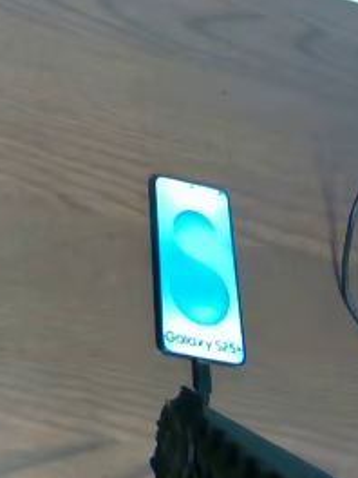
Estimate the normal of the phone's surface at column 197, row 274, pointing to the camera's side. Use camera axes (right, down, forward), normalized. (0.60, -0.34, -0.73)
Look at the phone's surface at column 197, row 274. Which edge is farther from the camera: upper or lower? upper
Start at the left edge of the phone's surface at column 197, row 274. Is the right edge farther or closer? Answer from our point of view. farther
